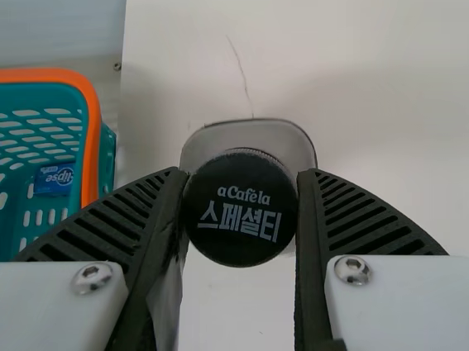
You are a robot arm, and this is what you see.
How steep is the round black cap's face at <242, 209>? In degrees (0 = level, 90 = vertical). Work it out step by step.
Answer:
Normal (right, down, forward): [-0.14, 0.03, -0.99]
Up: [-0.15, -0.19, -0.97]
Result: 13°
